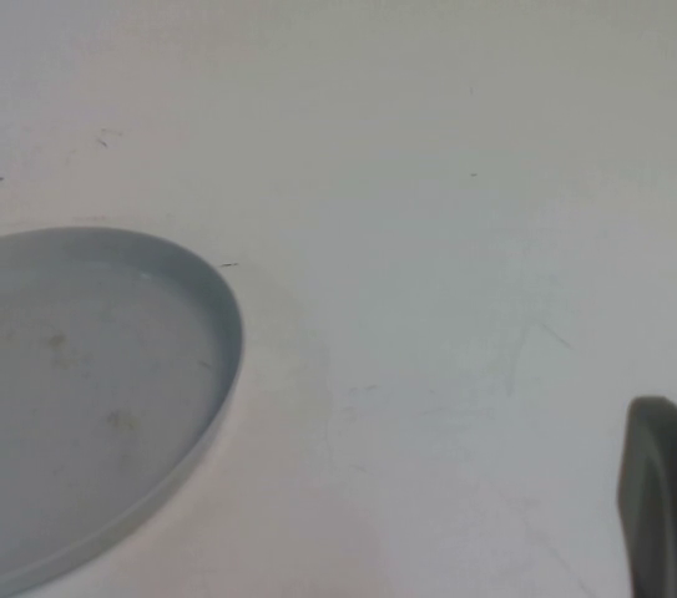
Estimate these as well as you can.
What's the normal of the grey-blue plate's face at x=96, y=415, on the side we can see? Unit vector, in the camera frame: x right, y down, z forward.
[-0.08, -0.74, -0.66]
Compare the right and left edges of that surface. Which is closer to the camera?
the right edge
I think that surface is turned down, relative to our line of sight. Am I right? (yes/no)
no
